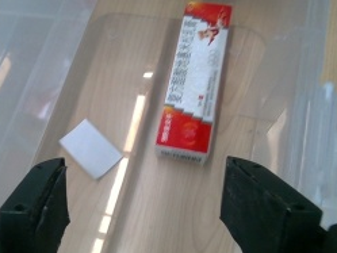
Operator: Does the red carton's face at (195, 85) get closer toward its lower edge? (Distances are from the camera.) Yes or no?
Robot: yes
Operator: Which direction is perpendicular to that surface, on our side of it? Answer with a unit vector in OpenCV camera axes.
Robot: [0.03, -0.43, -0.90]
